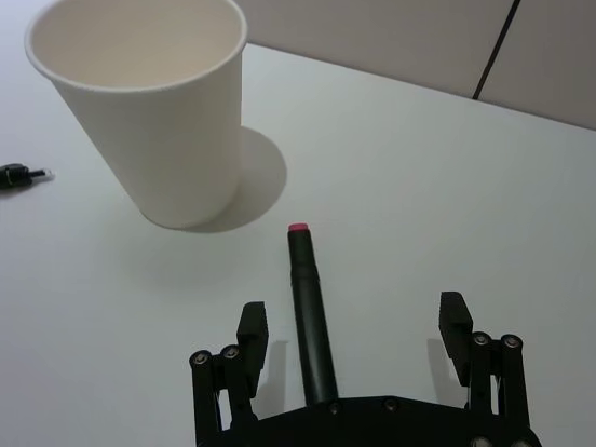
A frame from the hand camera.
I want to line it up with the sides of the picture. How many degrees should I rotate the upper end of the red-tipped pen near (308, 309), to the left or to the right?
turn it right by 9 degrees

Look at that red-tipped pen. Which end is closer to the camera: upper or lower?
lower

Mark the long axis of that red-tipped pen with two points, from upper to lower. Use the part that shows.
(295, 224) and (323, 403)

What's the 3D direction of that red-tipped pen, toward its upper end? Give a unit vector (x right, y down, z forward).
x=-0.14, y=-0.83, z=0.54

